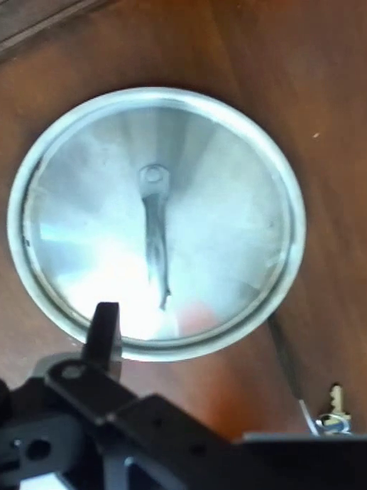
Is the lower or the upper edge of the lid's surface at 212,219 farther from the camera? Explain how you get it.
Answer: Normal (right, down, forward): [0.03, 0.42, -0.91]
Result: The lower edge
